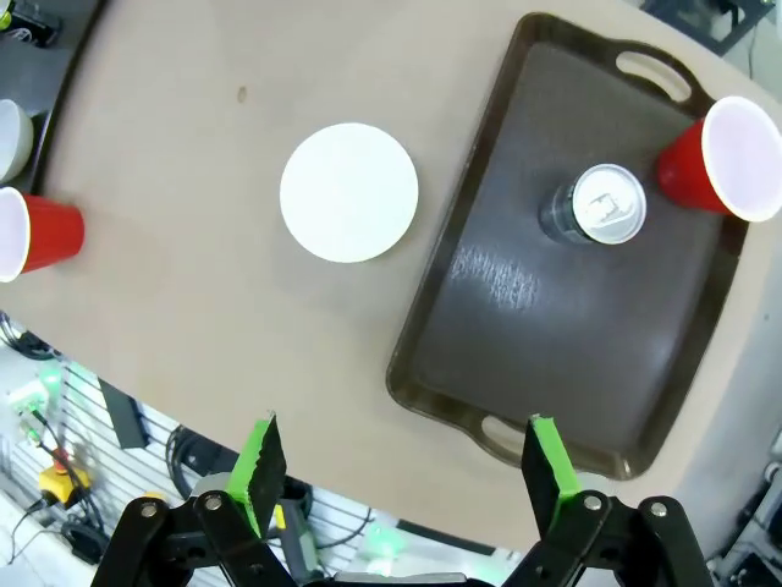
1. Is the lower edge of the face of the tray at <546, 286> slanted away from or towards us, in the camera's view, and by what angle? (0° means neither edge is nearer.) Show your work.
Normal (right, down, forward): (-0.10, 0.11, -0.99)
Result: away by 6 degrees
